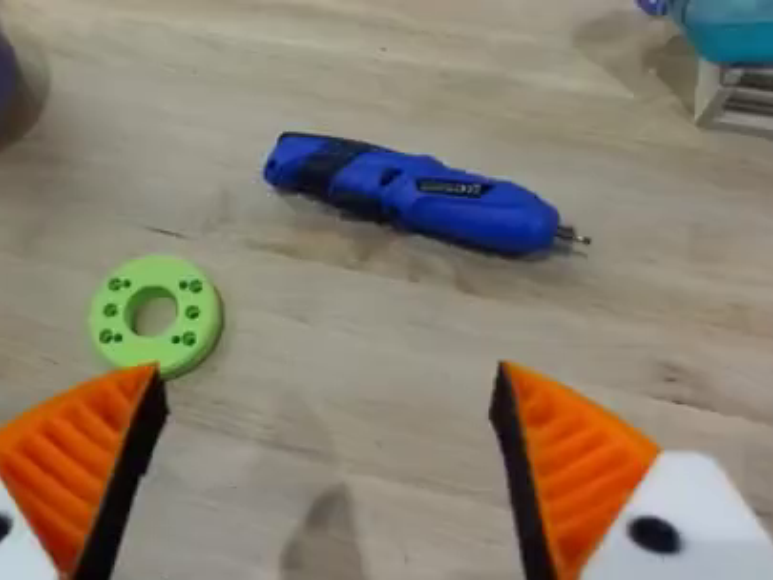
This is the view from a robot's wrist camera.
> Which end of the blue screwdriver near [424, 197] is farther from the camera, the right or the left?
Left
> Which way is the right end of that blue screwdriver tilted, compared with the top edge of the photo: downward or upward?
Down
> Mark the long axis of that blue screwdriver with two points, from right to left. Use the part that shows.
[589, 243] and [268, 154]
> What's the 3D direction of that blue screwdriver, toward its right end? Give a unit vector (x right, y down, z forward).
x=0.94, y=0.30, z=-0.15
